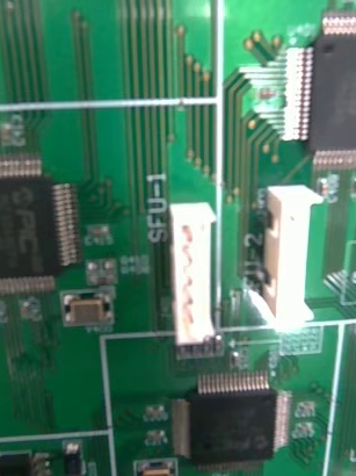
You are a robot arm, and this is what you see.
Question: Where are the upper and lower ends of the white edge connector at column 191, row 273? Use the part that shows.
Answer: column 189, row 203 and column 193, row 345

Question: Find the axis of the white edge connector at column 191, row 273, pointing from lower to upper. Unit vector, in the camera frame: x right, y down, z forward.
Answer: x=-0.03, y=-0.96, z=-0.28

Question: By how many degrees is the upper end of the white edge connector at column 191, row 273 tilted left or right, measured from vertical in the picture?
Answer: Left by 1 degree

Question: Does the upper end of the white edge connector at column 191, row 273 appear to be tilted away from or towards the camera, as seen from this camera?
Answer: Towards the camera

